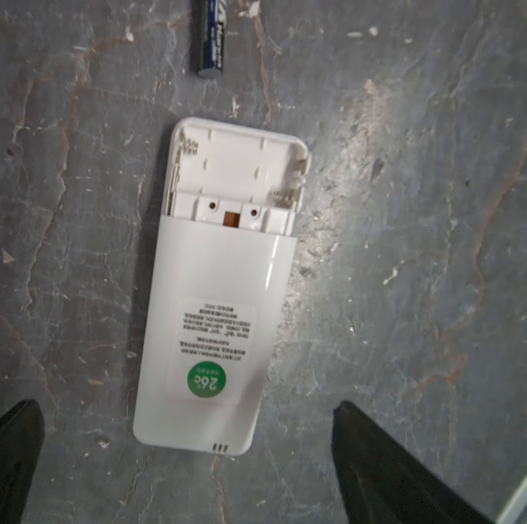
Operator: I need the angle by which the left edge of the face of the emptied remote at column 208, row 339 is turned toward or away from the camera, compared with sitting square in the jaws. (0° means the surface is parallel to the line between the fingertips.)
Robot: 0°
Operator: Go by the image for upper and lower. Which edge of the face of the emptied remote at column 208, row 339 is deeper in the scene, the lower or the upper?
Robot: lower
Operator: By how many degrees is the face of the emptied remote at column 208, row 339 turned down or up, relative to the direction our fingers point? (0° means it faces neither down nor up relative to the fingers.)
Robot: up by 15°
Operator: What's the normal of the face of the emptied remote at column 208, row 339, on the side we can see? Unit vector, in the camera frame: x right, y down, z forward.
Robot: [0.27, 0.22, -0.94]
